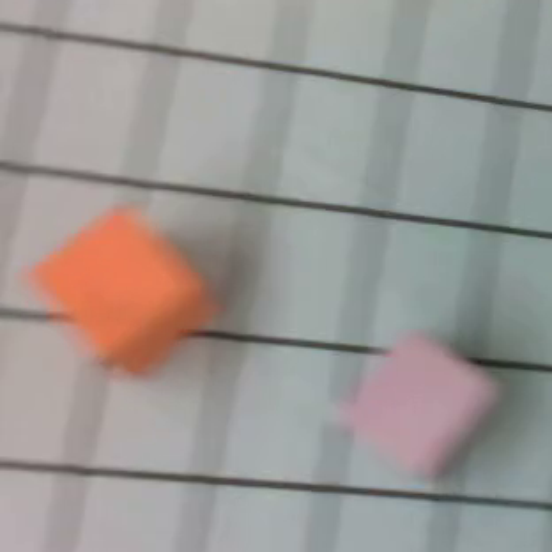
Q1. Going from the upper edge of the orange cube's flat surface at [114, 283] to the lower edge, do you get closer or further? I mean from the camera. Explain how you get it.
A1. Normal (right, down, forward): [-0.13, -0.26, -0.96]
Result: Closer.

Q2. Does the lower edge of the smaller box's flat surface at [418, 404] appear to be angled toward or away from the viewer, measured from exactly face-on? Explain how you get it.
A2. Normal (right, down, forward): [-0.11, -0.28, -0.95]
Result: Toward the viewer.

